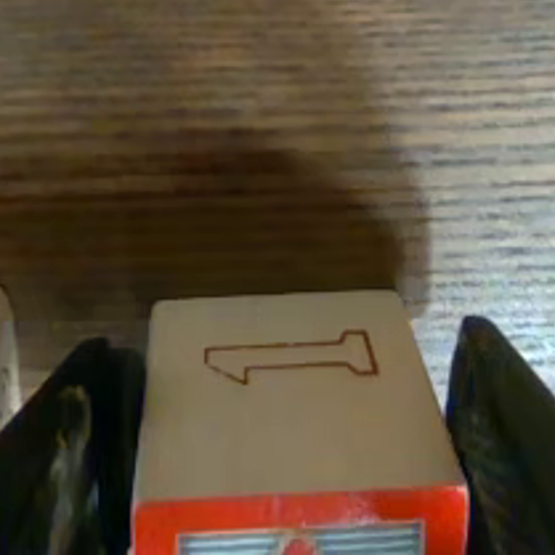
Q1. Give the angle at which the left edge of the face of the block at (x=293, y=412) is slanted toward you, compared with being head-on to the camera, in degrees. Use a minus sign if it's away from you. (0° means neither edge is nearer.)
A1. 2

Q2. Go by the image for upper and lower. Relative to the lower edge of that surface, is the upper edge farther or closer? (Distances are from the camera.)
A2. Farther.

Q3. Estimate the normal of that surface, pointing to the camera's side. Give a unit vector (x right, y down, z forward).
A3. [0.01, -0.85, -0.52]

